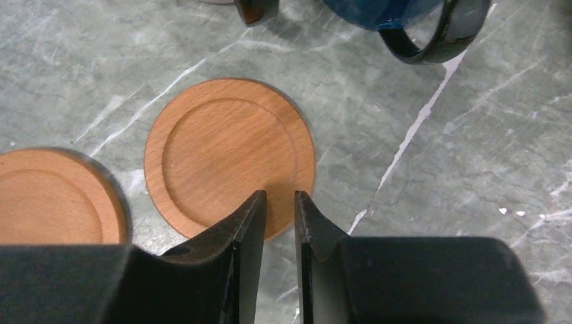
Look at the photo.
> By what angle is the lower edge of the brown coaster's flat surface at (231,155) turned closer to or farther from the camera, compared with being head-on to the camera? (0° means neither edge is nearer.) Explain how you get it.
Normal (right, down, forward): (0.03, 0.00, -1.00)
Result: closer to the camera by 1°
